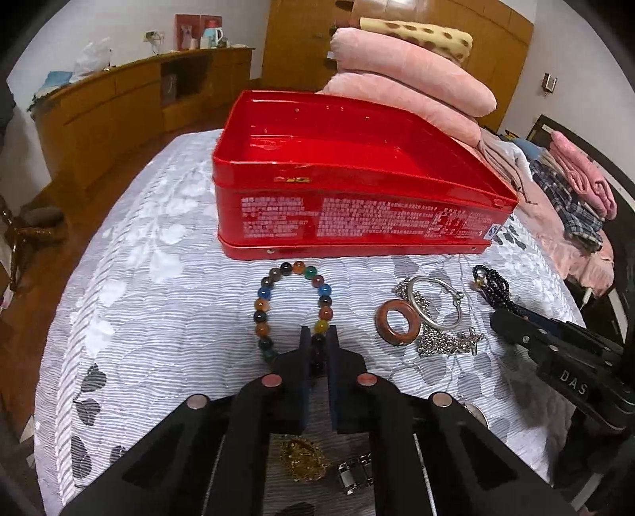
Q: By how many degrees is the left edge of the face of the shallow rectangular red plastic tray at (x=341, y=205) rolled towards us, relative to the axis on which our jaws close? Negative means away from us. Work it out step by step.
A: Normal (right, down, forward): x=0.18, y=0.74, z=-0.65
Line between the fingertips: x=1.00, y=0.01, z=0.01
Result: 10
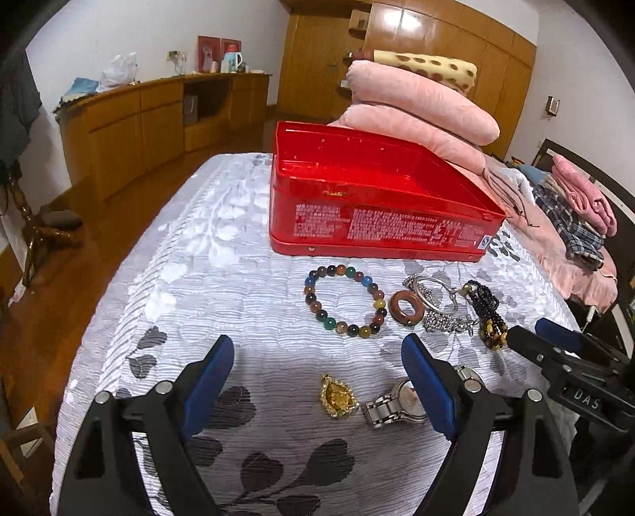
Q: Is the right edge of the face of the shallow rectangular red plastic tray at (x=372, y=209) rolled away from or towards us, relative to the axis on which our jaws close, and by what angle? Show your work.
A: Normal (right, down, forward): x=0.13, y=0.66, z=-0.74
Line between the fingertips: x=1.00, y=0.01, z=0.01
Result: Away from us by 7°.
